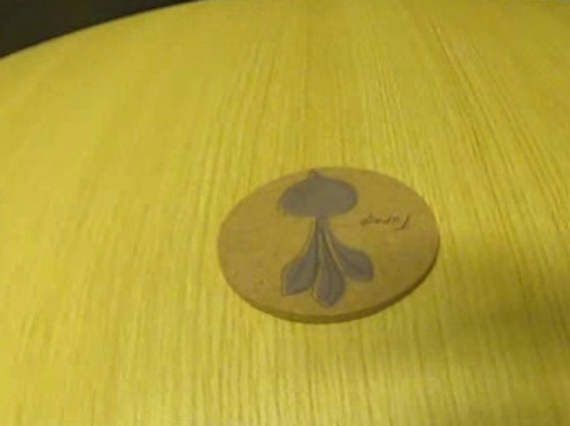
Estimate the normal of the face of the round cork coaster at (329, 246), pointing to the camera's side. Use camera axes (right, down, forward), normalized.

x=-0.09, y=-0.72, z=-0.69

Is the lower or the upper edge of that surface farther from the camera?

Upper

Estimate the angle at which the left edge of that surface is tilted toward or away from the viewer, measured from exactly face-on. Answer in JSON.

{"direction": "away", "degrees": 2}

